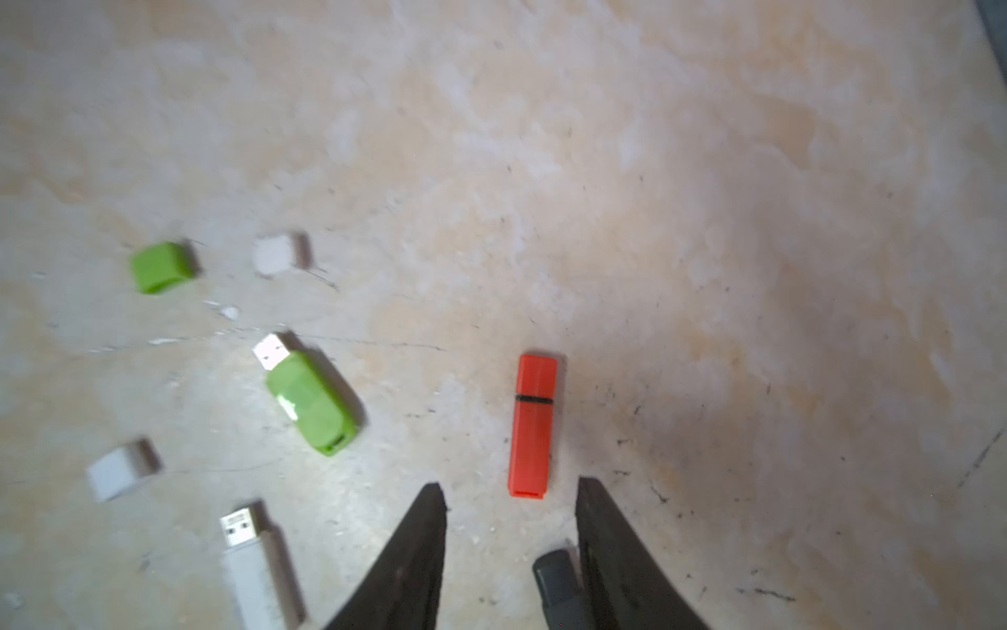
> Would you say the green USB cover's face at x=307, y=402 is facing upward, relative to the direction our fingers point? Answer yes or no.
yes
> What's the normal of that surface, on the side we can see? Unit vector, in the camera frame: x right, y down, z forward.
(-0.01, -0.08, -1.00)
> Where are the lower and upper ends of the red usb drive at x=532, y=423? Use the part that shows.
x=528, y=498 and x=536, y=355
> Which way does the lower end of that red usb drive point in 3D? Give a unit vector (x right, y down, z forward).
(-0.08, 0.99, -0.10)
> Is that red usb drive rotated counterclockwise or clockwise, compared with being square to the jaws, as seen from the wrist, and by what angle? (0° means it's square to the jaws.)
CW by 5 degrees
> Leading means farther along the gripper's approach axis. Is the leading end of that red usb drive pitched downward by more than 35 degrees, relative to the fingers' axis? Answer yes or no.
no
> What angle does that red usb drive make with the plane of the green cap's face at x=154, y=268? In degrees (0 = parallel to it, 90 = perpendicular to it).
4 degrees
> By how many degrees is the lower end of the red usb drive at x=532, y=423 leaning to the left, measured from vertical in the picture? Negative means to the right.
3
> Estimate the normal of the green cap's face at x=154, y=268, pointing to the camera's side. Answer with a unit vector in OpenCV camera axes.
(0.01, -0.04, -1.00)
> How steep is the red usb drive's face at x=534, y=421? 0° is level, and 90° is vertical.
2 degrees
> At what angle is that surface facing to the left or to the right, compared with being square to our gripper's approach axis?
right by 3 degrees
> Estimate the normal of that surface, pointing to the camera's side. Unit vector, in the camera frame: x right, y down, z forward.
(0.03, -0.10, -0.99)
